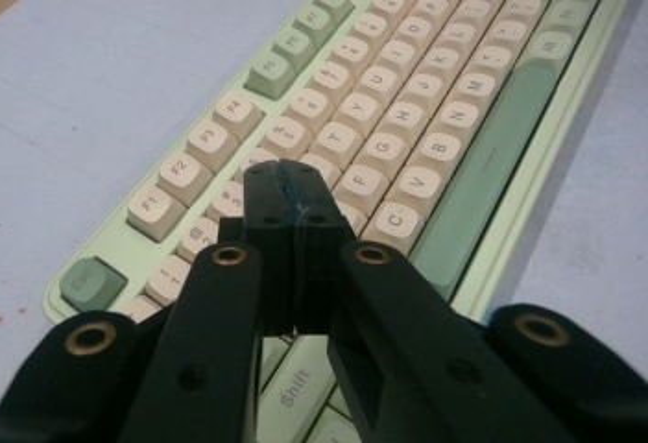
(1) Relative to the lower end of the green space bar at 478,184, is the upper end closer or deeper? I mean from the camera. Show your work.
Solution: Ends: upper 541,64; lower 423,287
Axis, lower to upper (right, down, forward): [0.51, -0.76, 0.41]
Result: deeper
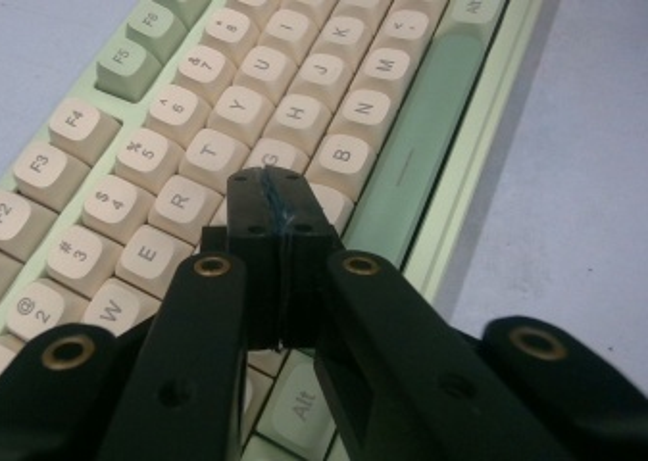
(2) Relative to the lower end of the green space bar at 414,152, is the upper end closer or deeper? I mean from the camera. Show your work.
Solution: Ends: upper 463,30; lower 372,256
Axis, lower to upper (right, down, forward): [0.38, -0.84, 0.38]
Result: deeper
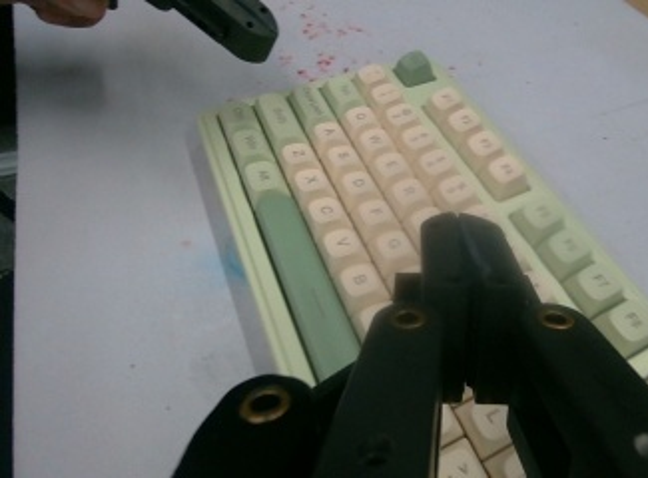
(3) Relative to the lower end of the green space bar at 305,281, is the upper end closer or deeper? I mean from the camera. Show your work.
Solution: Ends: upper 267,193; lower 343,369
Axis, lower to upper (right, down, forward): [-0.35, -0.73, 0.58]
Result: deeper
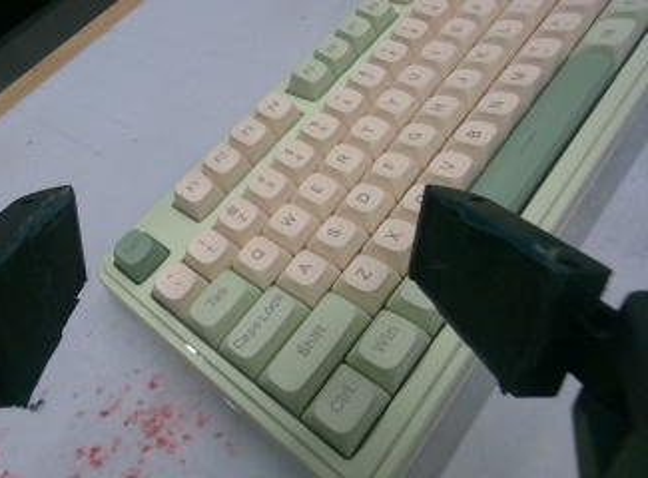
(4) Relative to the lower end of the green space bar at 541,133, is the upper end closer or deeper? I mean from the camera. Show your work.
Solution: Ends: upper 601,52; lower 492,200
Axis, lower to upper (right, down, forward): [0.59, -0.70, 0.40]
Result: deeper
